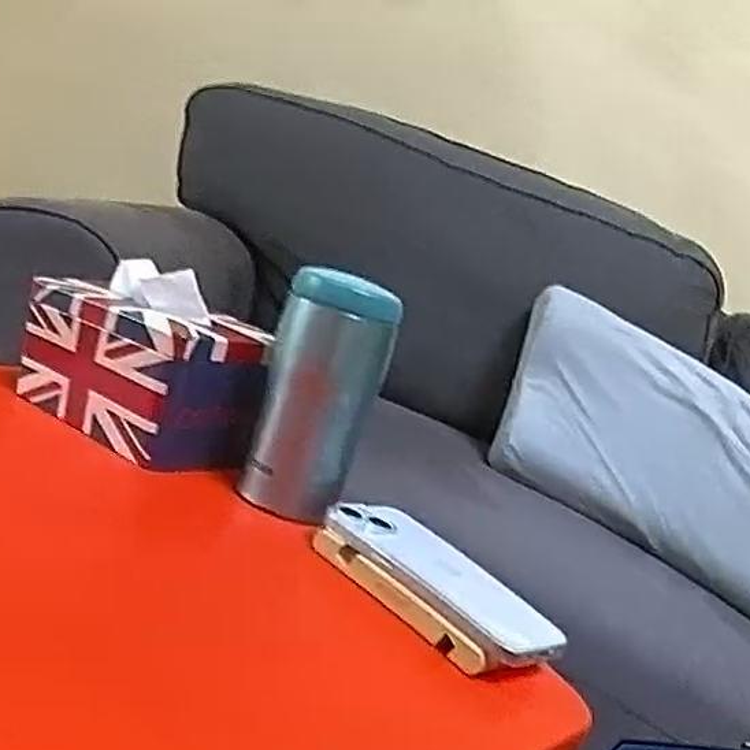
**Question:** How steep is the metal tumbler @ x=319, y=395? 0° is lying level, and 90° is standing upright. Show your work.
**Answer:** Ends: upper x=347, y=274; lower x=288, y=518
Axis, lower to upper (right, down, forward): x=0.28, y=-0.95, z=-0.15
Up: x=0.34, y=-0.93, z=-0.16
Result: 86 deg

